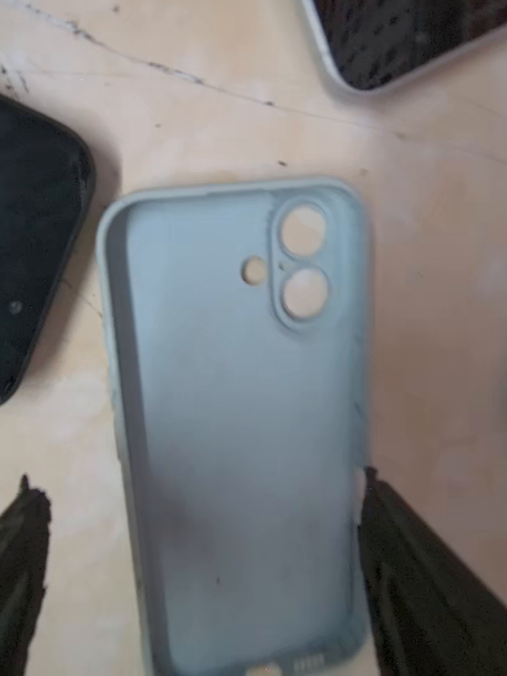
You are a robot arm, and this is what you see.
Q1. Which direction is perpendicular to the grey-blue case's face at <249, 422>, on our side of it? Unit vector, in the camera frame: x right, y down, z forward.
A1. [0.30, 0.27, -0.91]

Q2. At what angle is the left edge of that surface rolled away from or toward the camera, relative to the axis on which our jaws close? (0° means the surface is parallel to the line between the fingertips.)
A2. 11° toward the camera.

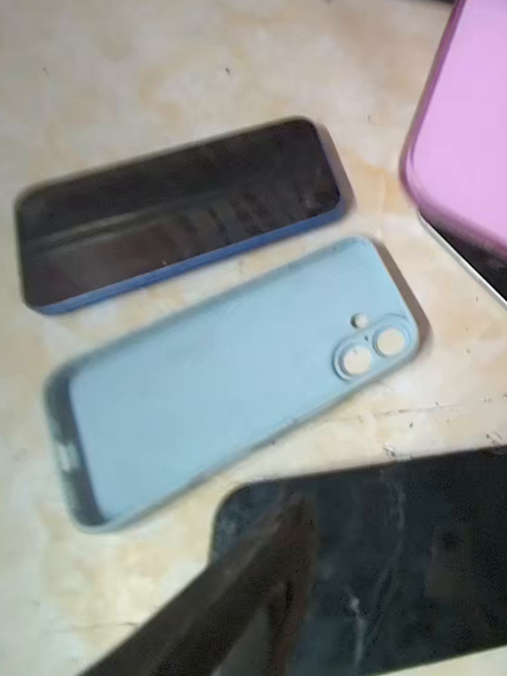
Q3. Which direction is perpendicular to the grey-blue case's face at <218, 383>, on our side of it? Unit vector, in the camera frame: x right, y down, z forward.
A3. [-0.32, -0.33, -0.89]

